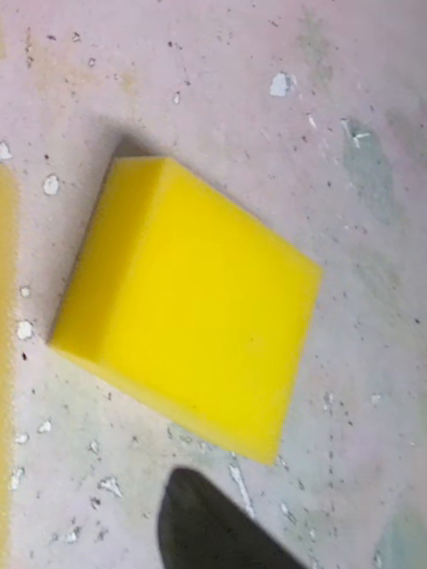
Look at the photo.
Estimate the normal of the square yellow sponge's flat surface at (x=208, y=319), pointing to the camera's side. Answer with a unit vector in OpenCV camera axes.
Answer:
x=0.76, y=0.10, z=-0.64
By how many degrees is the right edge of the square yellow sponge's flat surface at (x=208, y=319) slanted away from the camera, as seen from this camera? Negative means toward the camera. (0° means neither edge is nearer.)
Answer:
49
